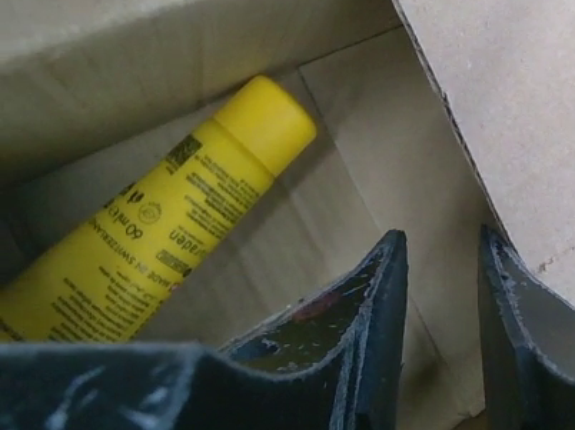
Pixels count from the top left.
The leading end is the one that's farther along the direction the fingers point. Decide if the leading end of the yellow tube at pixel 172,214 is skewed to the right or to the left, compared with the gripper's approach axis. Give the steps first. Ends: right 290,97; left 26,359
Axis, left to right (right, down, forward): (0.66, -0.75, 0.10)
Fingers: (0.17, -0.82, 0.55)
Result: to the right
